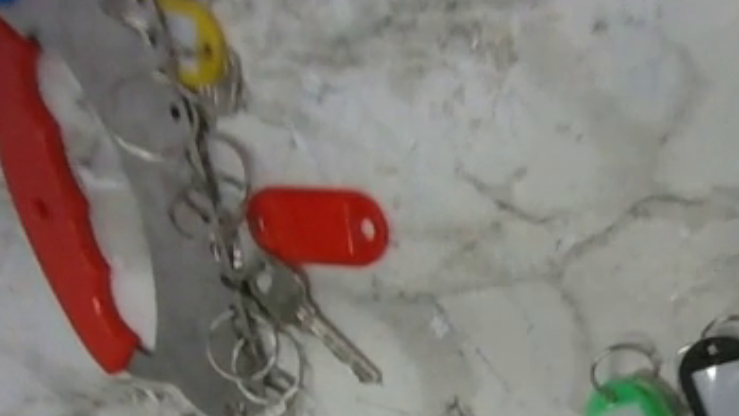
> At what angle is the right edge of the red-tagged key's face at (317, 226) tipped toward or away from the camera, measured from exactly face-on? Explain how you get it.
Normal (right, down, forward): (-0.60, 0.18, -0.78)
Result: 41 degrees toward.
